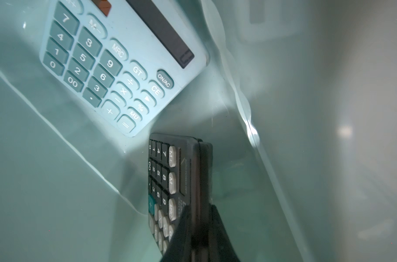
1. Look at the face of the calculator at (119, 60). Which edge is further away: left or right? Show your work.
Normal (right, down, forward): x=-0.22, y=0.57, z=-0.79
Result: the left edge
